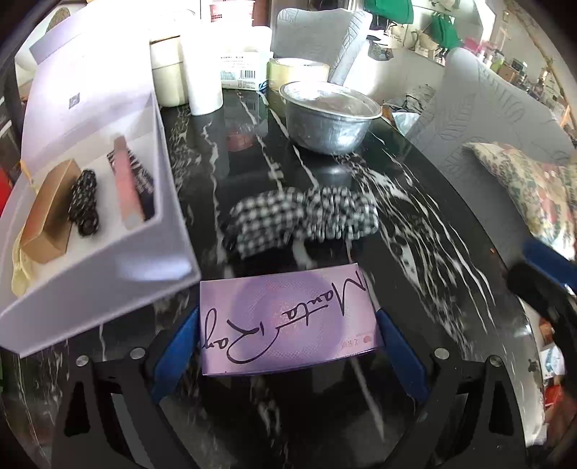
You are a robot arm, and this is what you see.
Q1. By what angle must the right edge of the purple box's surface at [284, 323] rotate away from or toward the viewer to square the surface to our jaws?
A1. Turn it toward the viewer by 2 degrees.

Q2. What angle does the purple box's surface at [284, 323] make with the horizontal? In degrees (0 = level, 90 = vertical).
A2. 3 degrees.

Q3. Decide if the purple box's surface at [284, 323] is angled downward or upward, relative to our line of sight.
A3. Up.

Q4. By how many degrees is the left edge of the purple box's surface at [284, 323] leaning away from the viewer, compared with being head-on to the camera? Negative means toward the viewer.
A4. -2

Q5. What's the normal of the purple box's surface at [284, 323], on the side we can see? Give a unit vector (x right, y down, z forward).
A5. [0.05, -0.60, -0.80]

